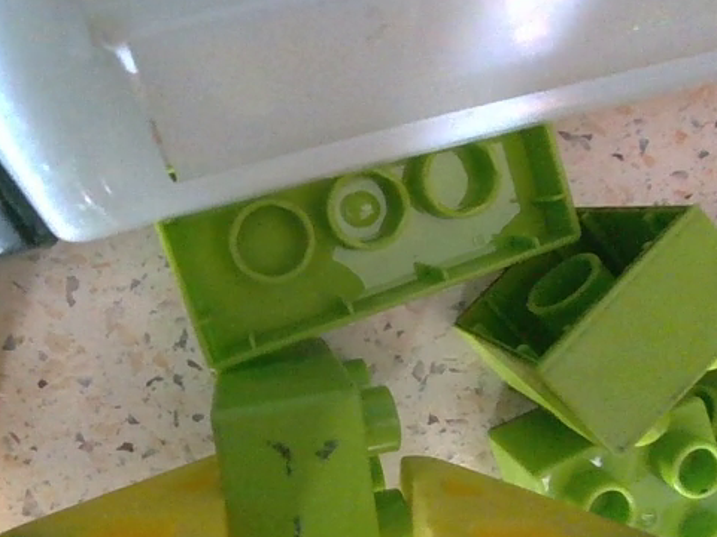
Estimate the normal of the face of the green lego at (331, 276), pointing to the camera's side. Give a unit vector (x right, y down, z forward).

(0.24, 0.09, -0.97)

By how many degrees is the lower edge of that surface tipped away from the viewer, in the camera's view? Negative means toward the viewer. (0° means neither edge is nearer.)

6

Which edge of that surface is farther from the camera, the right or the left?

the right edge

